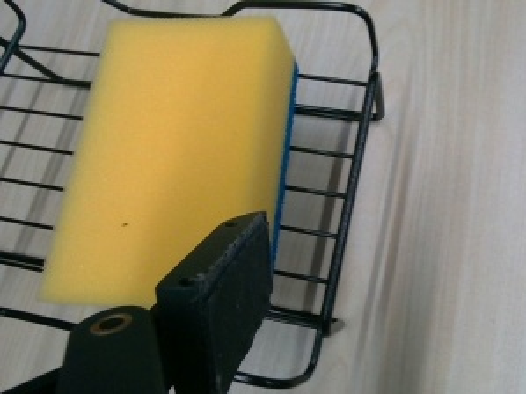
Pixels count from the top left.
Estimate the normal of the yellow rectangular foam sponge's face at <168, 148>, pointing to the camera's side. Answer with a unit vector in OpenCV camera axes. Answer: (-0.34, -0.25, -0.91)
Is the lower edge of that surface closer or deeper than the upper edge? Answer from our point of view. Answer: closer
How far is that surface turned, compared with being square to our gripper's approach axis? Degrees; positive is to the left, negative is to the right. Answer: 5
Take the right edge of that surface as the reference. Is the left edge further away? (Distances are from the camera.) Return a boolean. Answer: true
